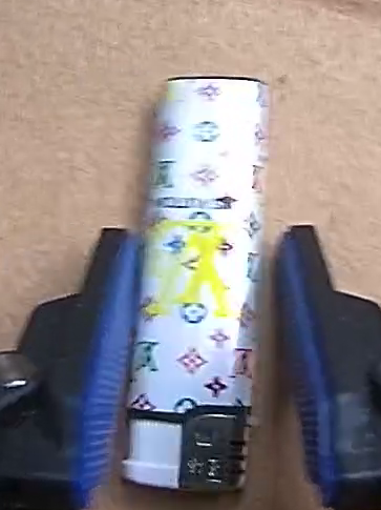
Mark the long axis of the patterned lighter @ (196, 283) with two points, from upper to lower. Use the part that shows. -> (209, 75) and (182, 489)
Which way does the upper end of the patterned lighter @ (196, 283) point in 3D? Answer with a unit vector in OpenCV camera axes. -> [0.07, -0.98, 0.16]
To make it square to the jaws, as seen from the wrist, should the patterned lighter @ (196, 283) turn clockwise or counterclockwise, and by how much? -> Turn it 4° CCW
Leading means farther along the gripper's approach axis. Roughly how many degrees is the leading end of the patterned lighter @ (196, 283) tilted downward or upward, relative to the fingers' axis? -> 50° up
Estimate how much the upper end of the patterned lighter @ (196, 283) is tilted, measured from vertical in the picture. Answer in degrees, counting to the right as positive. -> 4
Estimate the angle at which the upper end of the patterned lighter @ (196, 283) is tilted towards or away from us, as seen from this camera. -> 8° away
